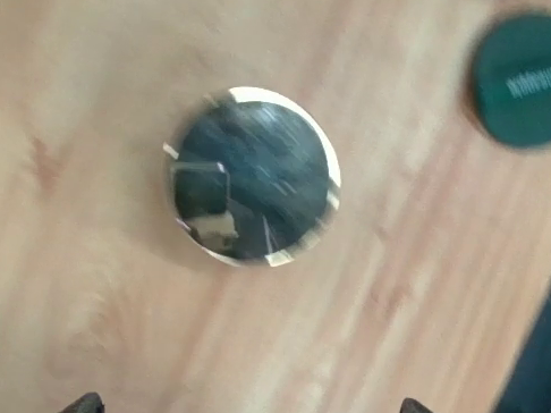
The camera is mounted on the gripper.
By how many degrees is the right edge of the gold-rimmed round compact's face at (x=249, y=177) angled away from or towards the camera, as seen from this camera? Away from the camera by 6 degrees.
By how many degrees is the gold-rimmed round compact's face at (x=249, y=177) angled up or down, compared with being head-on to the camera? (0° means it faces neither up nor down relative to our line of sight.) Up by 2 degrees.
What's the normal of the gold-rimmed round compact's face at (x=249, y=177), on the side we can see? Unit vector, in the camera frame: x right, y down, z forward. [0.13, 0.00, -0.99]
